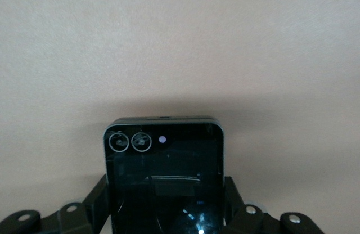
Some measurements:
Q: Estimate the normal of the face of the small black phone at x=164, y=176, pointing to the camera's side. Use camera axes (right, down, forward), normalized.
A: [-0.02, 0.17, -0.99]
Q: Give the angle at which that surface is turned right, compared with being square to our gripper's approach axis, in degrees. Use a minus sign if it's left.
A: -1
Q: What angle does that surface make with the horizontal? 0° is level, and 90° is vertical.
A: 9°
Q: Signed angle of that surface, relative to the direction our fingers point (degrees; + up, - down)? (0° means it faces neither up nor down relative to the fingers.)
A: -1
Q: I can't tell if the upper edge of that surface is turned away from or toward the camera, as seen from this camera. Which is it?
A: toward
